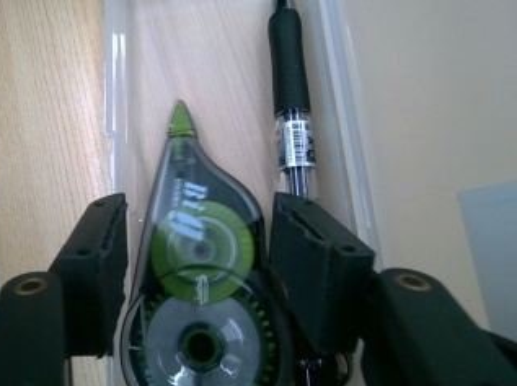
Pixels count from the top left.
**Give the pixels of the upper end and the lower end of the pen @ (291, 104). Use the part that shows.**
(280, 0) and (301, 198)

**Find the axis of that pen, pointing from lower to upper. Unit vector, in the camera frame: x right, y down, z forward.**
x=-0.07, y=-0.97, z=0.25

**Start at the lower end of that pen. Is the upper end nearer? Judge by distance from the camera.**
no

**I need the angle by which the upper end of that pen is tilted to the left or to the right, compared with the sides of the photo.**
6 deg left

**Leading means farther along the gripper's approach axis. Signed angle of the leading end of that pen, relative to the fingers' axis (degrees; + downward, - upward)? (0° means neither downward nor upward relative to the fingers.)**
-58

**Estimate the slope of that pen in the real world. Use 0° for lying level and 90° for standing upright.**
2 deg

